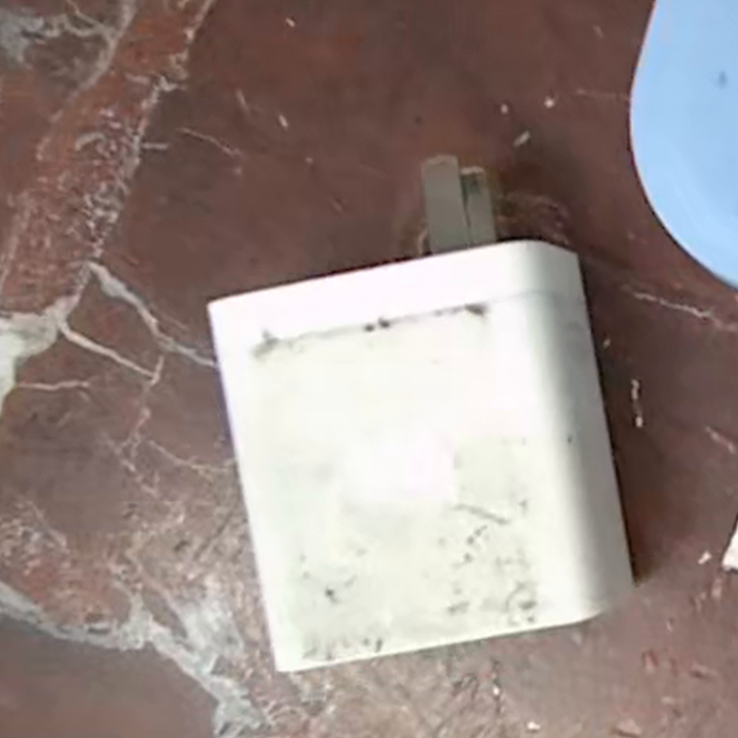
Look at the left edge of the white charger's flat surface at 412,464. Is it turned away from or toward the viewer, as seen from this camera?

away from the viewer

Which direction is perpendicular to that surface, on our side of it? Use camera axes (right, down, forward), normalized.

(-0.41, -0.01, -0.91)

